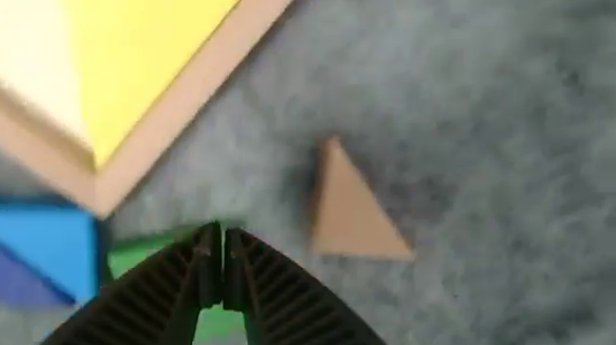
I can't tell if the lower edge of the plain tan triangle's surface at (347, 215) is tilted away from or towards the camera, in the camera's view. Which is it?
away
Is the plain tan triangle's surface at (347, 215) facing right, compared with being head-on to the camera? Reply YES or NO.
YES
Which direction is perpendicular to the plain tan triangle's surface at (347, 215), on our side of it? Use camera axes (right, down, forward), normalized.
[0.10, 0.27, -0.96]
